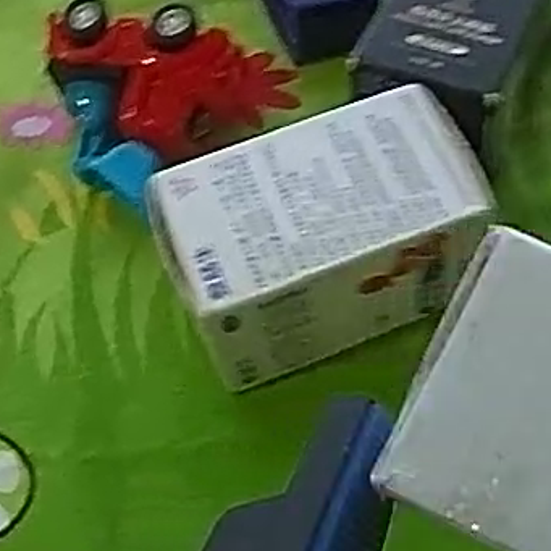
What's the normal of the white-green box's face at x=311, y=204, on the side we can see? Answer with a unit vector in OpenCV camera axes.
x=-0.09, y=-0.49, z=-0.87
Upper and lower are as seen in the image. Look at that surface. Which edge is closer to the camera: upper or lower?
lower
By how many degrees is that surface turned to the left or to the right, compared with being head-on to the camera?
4° left
